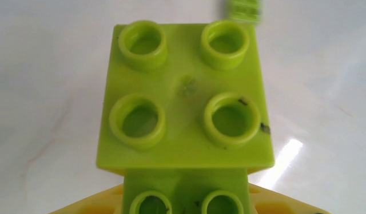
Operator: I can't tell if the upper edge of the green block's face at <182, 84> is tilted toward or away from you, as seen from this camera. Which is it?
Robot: away from me
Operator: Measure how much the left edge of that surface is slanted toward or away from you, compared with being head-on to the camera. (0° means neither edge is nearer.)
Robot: 0°
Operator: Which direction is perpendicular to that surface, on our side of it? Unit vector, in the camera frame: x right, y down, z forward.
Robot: (0.00, -0.30, -0.95)
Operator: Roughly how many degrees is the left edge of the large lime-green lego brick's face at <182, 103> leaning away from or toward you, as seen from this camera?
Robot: 0°
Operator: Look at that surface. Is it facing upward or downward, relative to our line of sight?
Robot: upward
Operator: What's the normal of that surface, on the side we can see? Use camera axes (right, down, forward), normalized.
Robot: (0.00, -0.29, -0.96)
